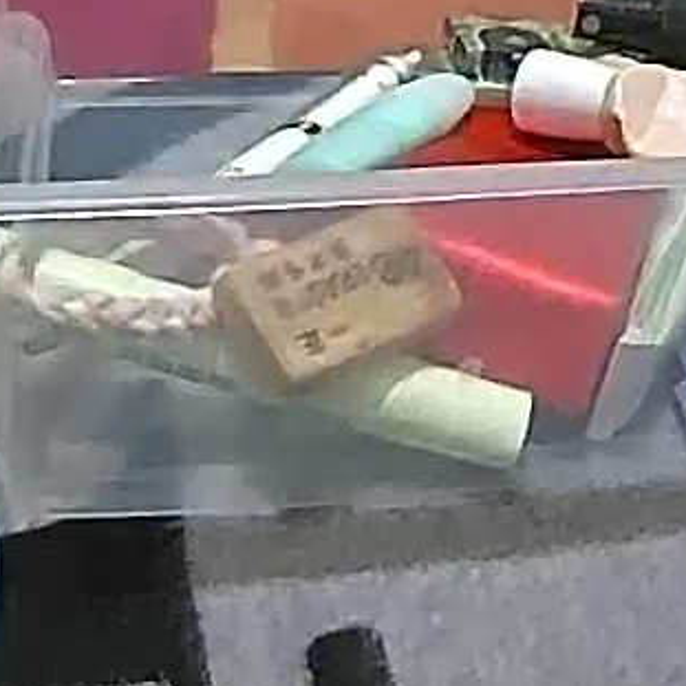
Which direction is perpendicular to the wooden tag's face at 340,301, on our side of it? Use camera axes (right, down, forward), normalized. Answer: (0.15, 0.70, -0.70)
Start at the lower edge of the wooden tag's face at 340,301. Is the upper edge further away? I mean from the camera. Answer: No
